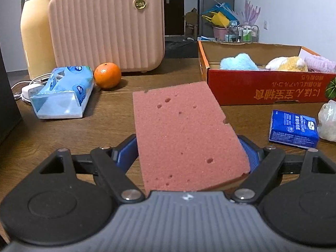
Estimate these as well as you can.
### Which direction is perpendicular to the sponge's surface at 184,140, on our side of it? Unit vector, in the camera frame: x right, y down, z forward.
(-0.08, -0.61, -0.79)

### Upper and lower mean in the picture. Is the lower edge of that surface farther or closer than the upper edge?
closer

